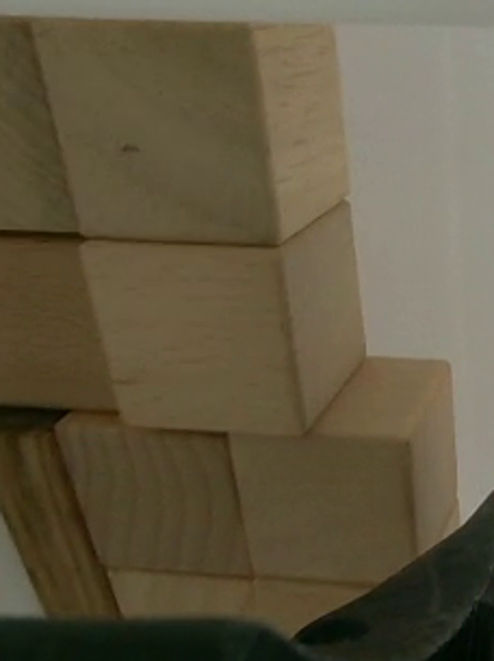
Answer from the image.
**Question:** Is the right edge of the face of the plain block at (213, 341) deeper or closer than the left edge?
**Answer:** closer

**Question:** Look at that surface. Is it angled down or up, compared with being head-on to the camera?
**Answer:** down

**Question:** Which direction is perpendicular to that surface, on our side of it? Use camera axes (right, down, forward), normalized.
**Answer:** [-0.46, 0.37, -0.81]

